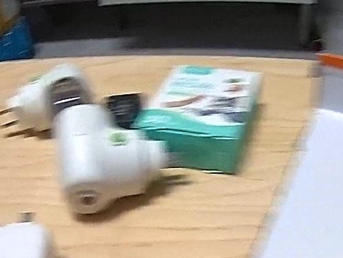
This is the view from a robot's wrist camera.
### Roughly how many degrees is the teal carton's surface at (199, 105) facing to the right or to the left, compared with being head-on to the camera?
left by 4 degrees

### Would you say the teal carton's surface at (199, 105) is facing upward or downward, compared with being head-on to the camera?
up

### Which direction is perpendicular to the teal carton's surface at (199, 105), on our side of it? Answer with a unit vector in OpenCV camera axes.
(-0.07, -0.83, -0.55)

